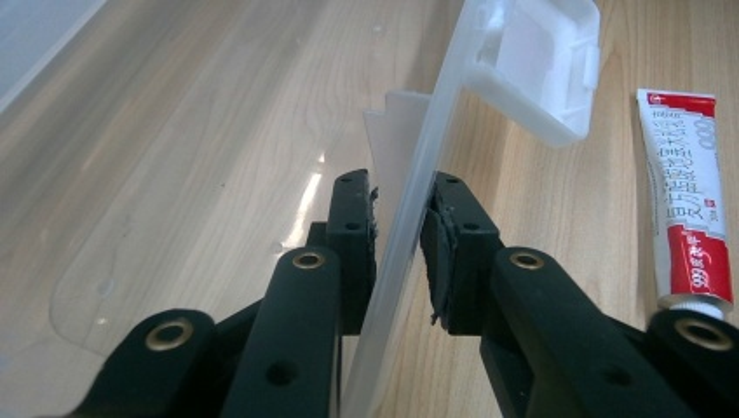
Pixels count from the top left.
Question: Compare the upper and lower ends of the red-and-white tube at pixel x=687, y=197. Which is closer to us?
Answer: The lower end.

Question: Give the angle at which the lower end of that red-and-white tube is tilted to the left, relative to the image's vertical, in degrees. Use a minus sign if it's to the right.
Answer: -4

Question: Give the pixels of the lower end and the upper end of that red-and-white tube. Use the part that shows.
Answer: x=695, y=315 and x=680, y=80

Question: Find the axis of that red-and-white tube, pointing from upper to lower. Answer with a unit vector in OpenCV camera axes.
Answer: x=-0.36, y=0.80, z=-0.48

